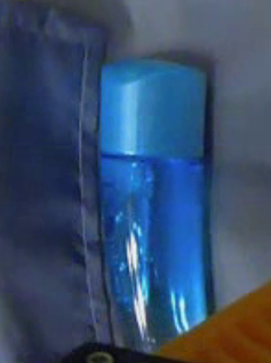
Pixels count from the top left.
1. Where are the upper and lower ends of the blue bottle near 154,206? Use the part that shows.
156,59 and 170,350
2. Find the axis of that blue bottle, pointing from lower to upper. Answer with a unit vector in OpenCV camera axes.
(0.02, -0.99, -0.17)
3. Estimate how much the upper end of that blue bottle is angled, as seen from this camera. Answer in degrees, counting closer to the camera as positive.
13
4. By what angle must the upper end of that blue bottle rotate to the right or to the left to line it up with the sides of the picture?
turn it 3° right
